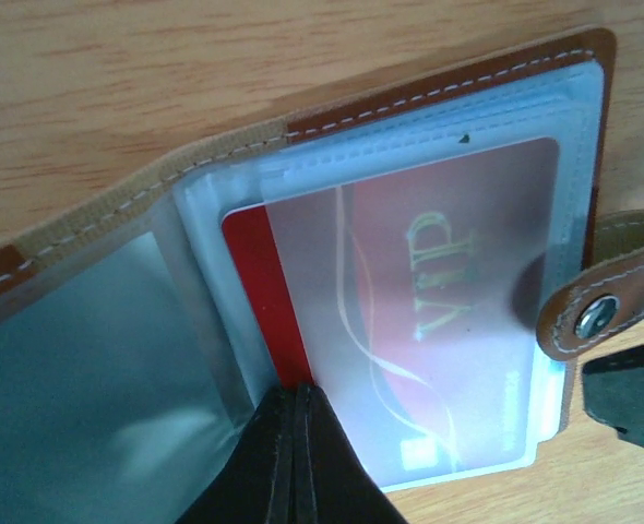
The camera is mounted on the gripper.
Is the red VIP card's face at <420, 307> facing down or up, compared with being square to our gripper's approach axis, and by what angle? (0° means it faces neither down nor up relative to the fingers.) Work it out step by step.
Normal (right, down, forward): x=0.15, y=0.52, z=-0.84
Fingers: x=-0.05, y=-0.44, z=0.90
Result: 5° down
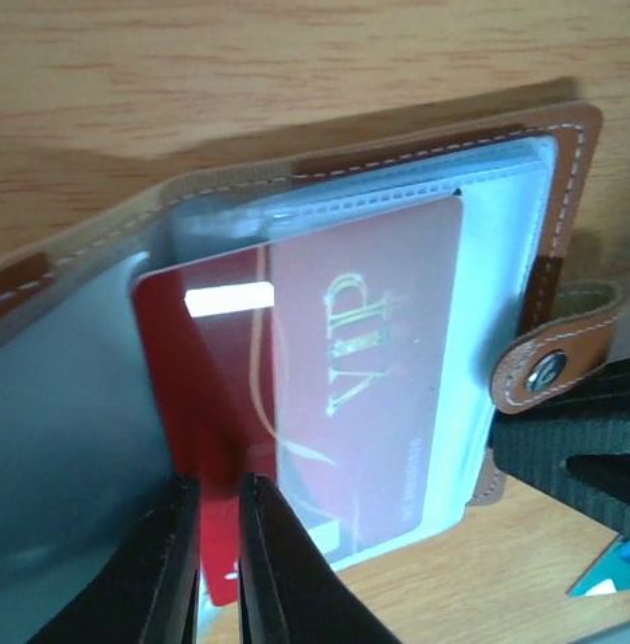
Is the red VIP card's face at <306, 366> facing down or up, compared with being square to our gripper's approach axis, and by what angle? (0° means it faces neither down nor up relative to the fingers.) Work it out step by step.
Normal (right, down, forward): x=0.47, y=0.45, z=-0.75
Fingers: x=-0.15, y=-0.44, z=0.88
Result: 2° down
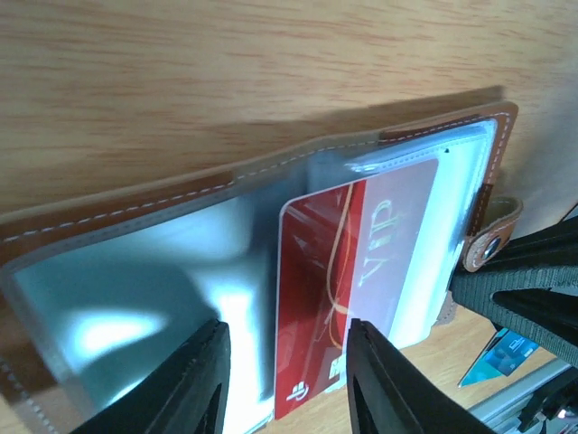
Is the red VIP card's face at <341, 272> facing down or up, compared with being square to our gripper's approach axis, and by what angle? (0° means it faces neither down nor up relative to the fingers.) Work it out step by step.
Normal (right, down, forward): x=0.47, y=0.43, z=-0.77
Fingers: x=0.01, y=-0.44, z=0.90
Result: 3° down
